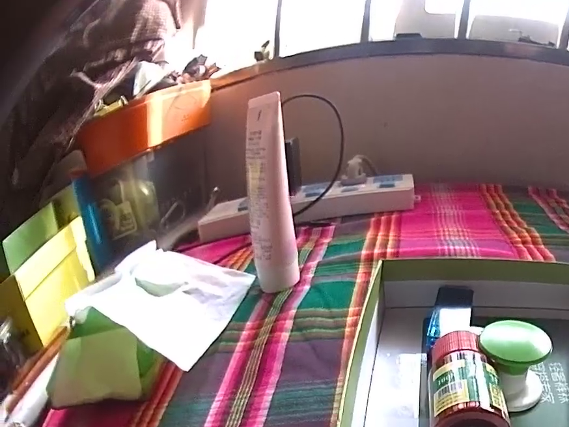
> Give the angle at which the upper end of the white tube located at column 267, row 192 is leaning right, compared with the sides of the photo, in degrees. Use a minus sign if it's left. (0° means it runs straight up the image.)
-5
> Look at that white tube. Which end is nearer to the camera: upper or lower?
The upper end.
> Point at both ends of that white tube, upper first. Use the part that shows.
column 264, row 94 and column 281, row 290
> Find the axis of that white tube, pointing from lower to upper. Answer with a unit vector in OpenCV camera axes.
[-0.16, -0.96, -0.24]
